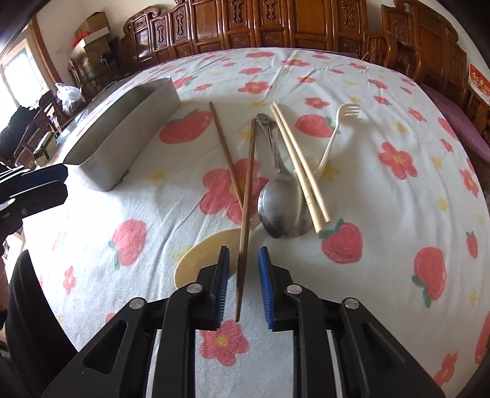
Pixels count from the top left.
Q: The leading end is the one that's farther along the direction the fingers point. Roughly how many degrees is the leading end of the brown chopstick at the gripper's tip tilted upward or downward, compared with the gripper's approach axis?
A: 41 deg upward.
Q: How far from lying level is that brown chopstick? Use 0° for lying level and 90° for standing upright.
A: 4 deg.
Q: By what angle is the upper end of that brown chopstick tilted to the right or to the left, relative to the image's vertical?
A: 5 deg to the right.
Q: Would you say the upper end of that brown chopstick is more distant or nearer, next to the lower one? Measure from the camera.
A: More distant.
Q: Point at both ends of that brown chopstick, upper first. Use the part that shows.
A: (254, 118) and (237, 321)
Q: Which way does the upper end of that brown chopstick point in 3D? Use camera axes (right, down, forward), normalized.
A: x=0.08, y=-0.80, z=0.60
